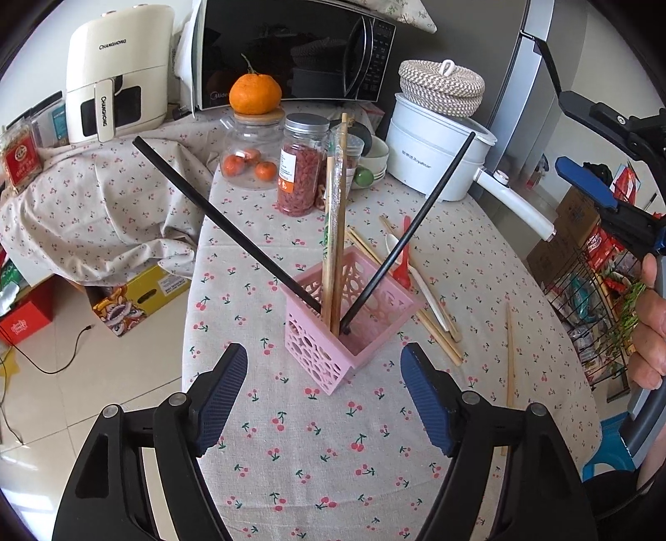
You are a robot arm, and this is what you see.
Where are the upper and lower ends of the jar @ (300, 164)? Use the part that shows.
(308, 113) and (293, 216)
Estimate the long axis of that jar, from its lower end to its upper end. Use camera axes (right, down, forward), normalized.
(0.19, -0.67, -0.72)
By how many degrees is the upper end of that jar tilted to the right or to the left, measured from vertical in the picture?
to the right by 8 deg
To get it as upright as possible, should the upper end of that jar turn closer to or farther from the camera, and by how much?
turn it closer to the camera by 2 deg
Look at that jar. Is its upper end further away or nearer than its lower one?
nearer
